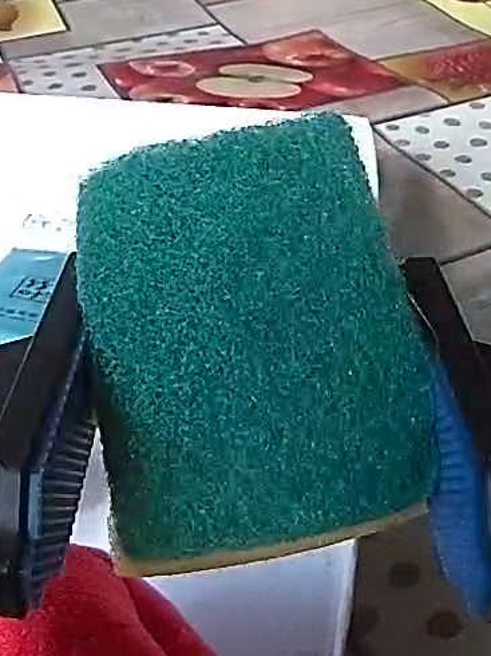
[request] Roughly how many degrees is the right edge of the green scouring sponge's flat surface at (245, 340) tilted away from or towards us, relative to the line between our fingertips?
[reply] 6° towards.
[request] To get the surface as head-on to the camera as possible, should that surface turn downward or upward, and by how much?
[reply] Turn it 15° down.
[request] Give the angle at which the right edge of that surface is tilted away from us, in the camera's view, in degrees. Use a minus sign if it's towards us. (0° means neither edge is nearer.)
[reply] -5
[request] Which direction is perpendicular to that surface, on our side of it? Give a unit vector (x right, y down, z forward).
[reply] x=-0.08, y=-0.28, z=-0.96
